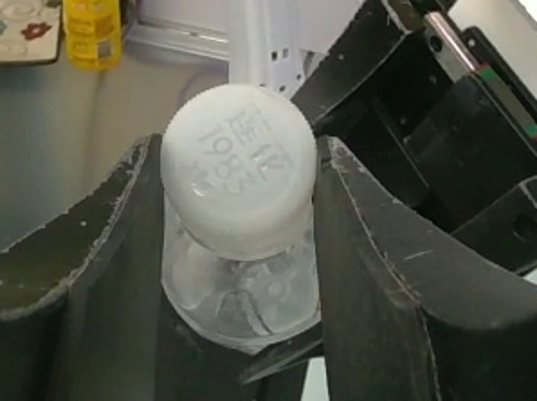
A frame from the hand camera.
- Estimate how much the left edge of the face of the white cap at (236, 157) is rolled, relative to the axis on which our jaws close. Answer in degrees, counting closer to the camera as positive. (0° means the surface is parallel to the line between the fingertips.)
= 4
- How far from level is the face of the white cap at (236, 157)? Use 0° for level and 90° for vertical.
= 26°
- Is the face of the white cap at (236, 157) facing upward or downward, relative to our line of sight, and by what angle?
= 18° up
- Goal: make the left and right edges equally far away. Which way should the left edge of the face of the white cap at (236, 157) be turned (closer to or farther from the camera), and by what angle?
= Turn it 3° farther from the camera
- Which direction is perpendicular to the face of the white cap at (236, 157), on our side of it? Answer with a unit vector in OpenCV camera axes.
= [0.08, -0.26, -0.96]
